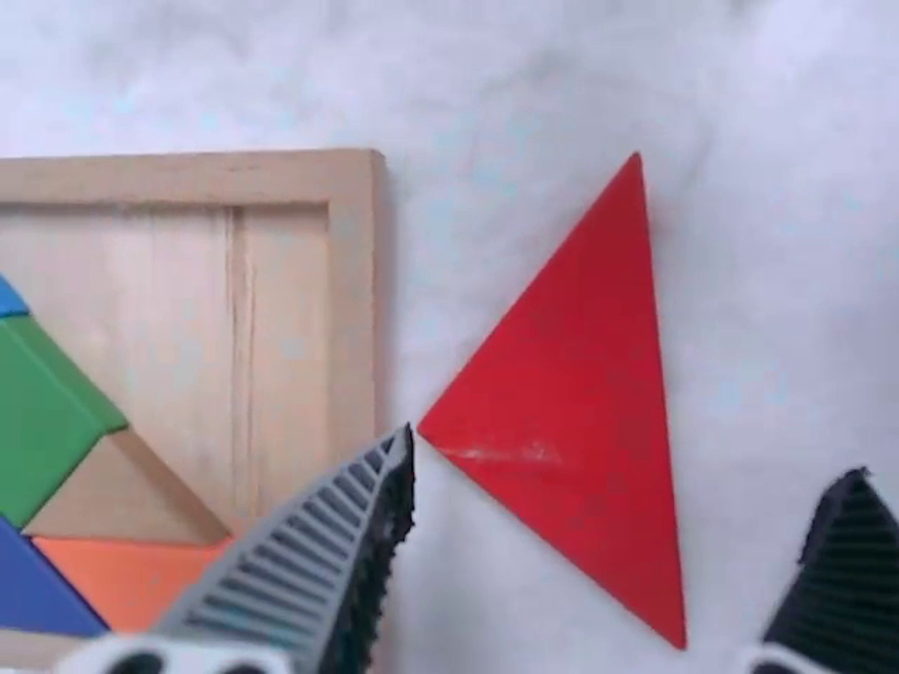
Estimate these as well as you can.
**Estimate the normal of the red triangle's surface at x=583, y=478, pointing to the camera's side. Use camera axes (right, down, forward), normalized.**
[-0.16, 0.18, -0.97]

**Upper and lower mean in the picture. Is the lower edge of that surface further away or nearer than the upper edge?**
further away

